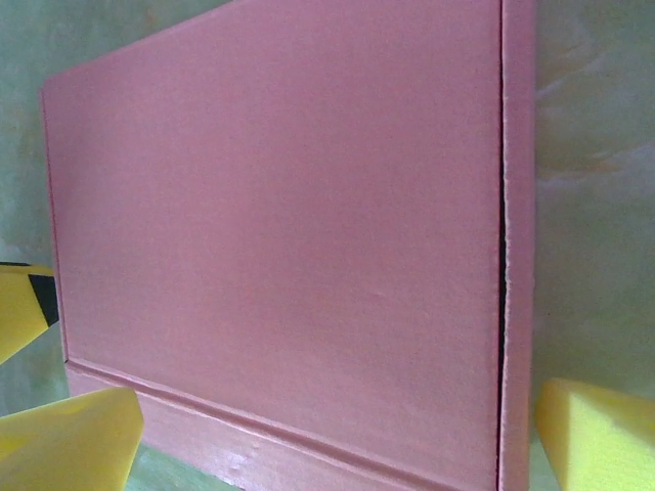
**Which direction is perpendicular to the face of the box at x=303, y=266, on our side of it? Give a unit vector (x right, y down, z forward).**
x=-0.53, y=0.08, z=-0.84

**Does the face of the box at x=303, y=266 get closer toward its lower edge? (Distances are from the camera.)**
no

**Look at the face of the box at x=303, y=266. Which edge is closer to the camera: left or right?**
right

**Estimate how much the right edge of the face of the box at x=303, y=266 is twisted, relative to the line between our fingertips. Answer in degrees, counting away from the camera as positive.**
-31

